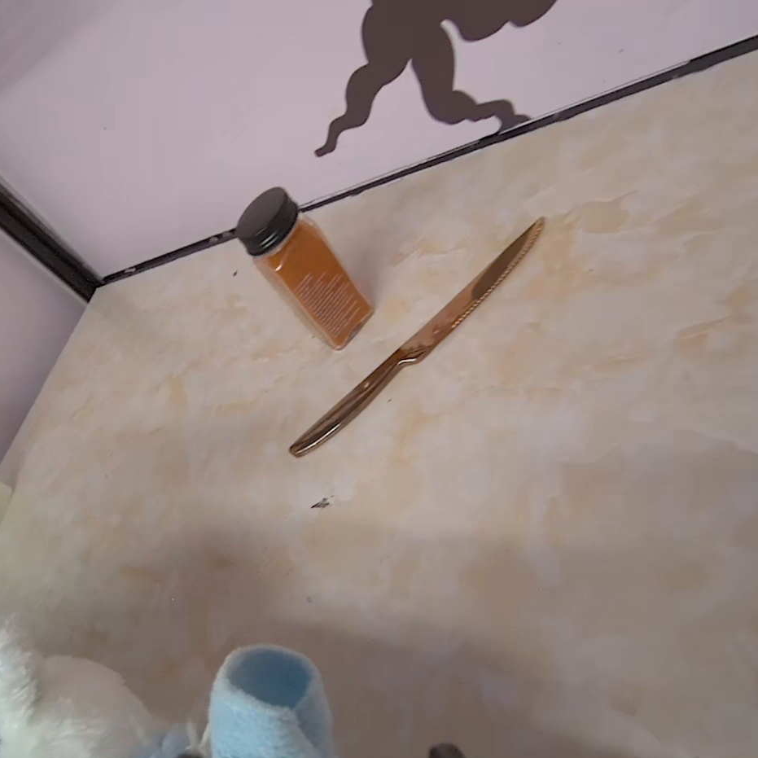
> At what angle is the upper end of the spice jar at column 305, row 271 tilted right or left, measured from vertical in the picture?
left by 37°
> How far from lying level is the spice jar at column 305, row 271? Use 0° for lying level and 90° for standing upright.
85°
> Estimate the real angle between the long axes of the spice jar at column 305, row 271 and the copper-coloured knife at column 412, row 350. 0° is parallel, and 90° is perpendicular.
89°
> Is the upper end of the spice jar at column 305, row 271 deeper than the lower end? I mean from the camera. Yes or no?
no
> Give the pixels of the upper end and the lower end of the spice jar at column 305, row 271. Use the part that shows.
column 252, row 202 and column 354, row 336
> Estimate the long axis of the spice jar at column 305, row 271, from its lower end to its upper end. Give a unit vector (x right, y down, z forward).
[-0.51, -0.61, -0.61]
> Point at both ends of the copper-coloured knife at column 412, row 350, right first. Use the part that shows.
column 549, row 225 and column 294, row 457
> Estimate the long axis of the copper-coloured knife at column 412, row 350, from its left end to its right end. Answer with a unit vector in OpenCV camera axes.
[0.76, -0.64, 0.02]
